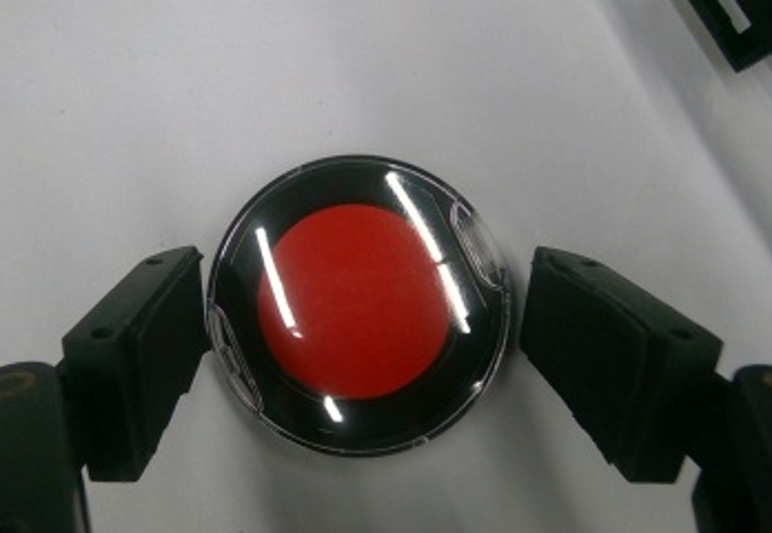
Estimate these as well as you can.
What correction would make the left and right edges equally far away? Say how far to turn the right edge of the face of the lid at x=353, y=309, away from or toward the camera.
0 degrees
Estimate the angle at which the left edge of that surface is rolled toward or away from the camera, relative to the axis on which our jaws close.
4 degrees away
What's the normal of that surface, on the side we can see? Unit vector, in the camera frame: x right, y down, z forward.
[0.06, -0.06, -1.00]
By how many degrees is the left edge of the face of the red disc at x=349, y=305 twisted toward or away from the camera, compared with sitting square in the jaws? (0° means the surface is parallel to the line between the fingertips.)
4 degrees away
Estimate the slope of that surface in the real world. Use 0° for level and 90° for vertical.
1 degree
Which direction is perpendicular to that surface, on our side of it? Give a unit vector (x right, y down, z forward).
[0.06, -0.07, -1.00]
